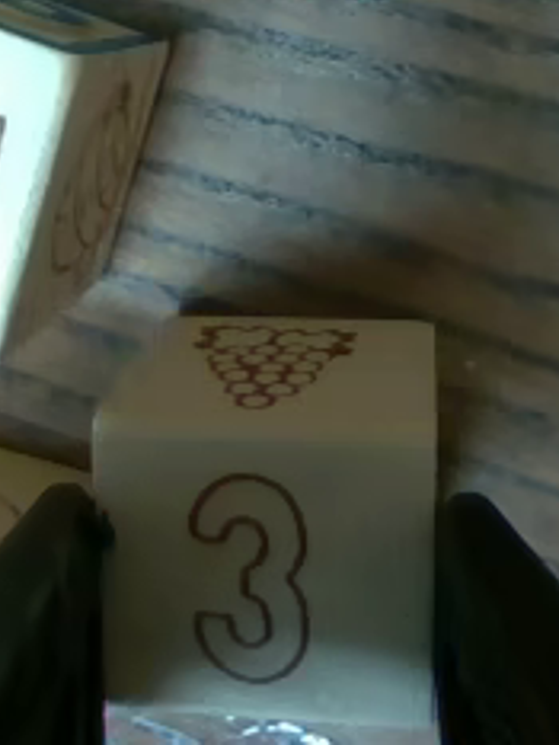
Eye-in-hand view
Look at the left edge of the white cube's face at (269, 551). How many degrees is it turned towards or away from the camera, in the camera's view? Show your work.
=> Normal (right, down, forward): x=-0.10, y=0.21, z=-0.97
Result: 6° away
